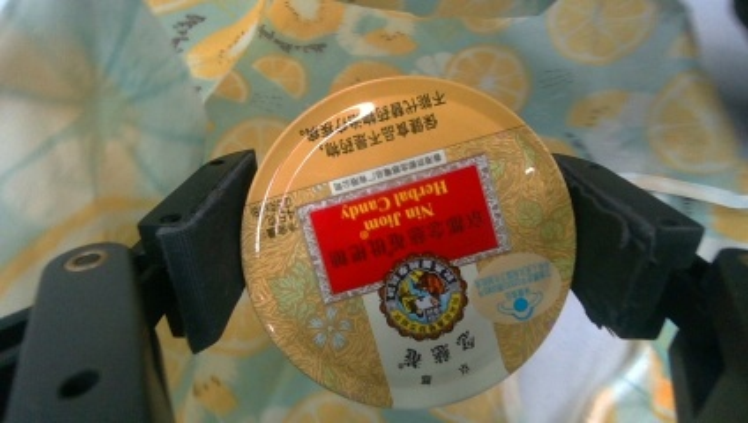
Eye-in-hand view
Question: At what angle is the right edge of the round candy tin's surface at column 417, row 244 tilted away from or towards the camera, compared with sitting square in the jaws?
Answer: away from the camera by 1 degree

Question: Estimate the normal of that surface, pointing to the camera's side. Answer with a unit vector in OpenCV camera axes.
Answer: [0.01, 0.03, -1.00]

